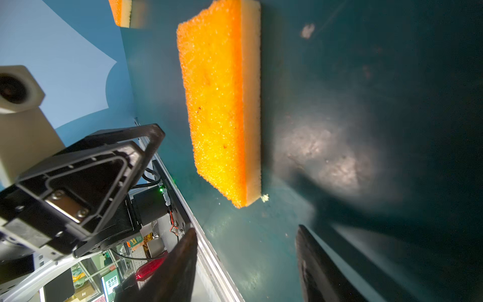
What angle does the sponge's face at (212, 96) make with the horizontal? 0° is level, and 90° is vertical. 2 degrees.
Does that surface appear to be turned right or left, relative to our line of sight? Left.
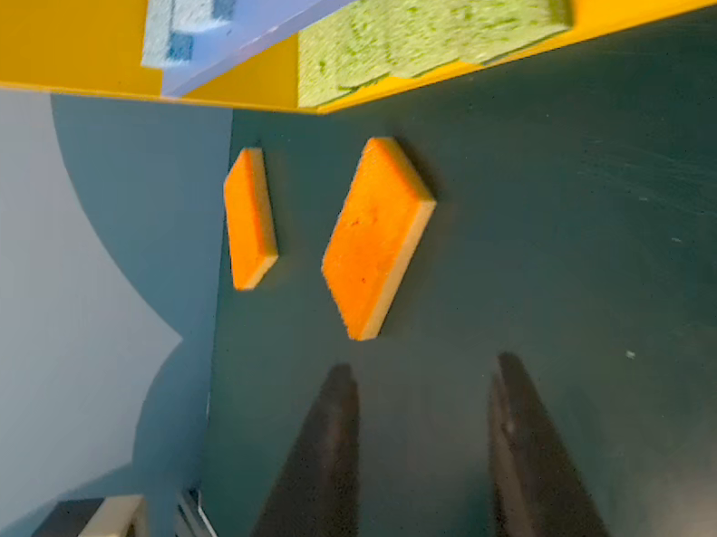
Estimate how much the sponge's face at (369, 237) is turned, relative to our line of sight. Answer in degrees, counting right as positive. -57
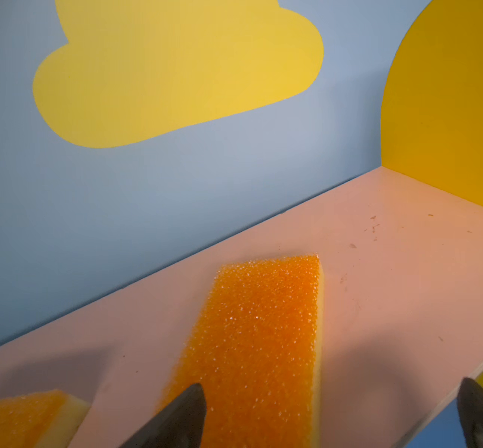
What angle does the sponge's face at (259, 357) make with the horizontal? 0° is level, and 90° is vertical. 0 degrees.
